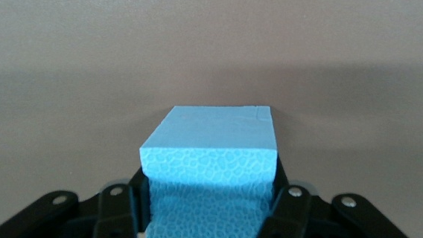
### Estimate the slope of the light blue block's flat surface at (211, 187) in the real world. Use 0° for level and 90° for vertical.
1°

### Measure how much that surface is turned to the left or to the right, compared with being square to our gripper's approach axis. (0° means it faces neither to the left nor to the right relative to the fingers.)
1° left

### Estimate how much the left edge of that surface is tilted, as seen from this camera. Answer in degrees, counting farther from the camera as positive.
6

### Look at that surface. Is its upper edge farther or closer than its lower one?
closer

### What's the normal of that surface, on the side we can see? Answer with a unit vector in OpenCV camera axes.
(-0.09, 0.30, -0.95)

